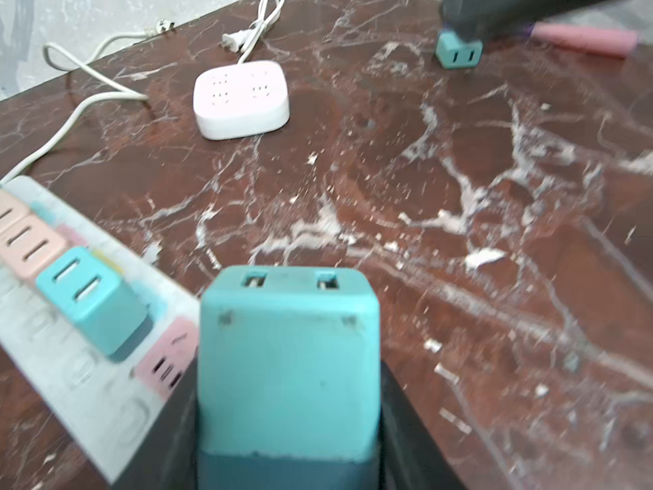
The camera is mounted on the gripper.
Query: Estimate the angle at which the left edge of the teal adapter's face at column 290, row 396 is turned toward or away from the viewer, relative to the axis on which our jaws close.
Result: away by 3°
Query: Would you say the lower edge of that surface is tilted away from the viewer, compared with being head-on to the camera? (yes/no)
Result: yes
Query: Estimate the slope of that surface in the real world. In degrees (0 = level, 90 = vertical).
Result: 43°
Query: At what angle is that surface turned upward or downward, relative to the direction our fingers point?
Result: up by 29°
